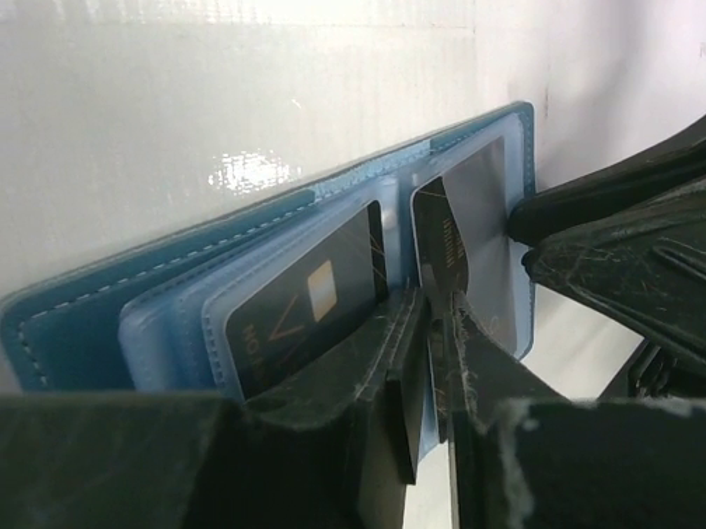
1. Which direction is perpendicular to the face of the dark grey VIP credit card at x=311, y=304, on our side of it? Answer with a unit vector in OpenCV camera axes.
(0.80, 0.17, -0.58)
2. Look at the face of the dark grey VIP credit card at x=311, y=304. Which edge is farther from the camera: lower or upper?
Lower
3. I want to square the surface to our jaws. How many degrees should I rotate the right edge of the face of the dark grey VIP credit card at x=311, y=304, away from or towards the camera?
Turn it towards the camera by 63 degrees
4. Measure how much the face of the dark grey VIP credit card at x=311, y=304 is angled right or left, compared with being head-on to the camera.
Right by 51 degrees
